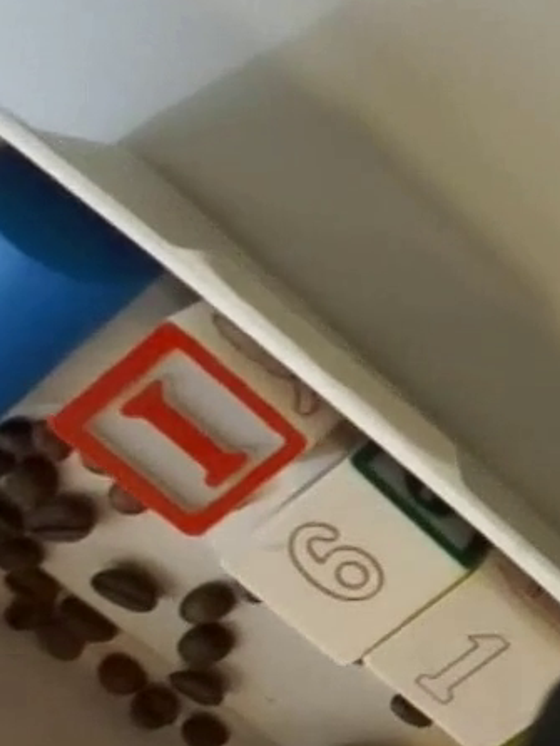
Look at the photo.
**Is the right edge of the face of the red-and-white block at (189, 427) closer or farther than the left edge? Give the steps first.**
Normal (right, down, forward): (-0.38, 0.30, -0.87)
Result: closer

